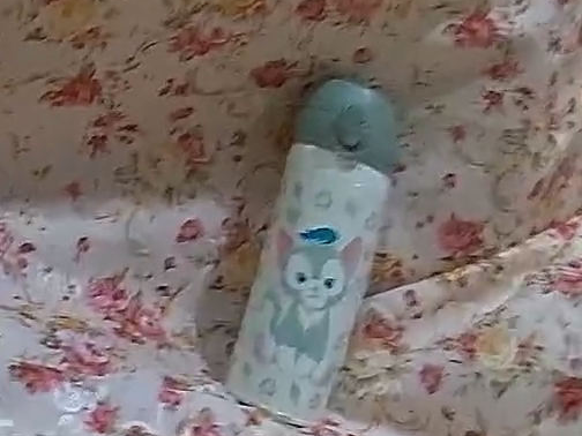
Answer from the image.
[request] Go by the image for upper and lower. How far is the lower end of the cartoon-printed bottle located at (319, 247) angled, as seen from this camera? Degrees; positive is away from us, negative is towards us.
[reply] -1
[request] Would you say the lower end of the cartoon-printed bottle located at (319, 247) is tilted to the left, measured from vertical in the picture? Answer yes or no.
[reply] Yes.
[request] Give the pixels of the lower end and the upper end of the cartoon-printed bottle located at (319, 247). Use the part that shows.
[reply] (269, 409) and (356, 83)
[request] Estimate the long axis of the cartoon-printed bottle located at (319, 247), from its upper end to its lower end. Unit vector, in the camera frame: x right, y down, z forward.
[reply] x=-0.30, y=0.95, z=-0.03
